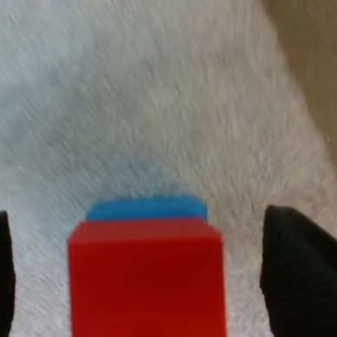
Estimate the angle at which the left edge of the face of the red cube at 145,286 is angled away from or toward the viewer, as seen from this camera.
3 deg toward
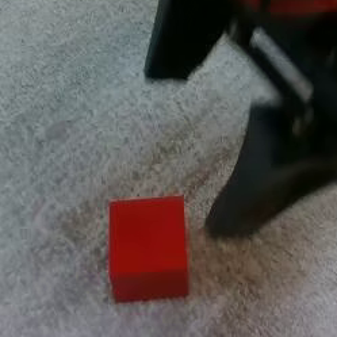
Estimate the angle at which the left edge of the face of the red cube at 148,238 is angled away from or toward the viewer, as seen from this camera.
2 deg away
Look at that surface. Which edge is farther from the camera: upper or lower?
upper
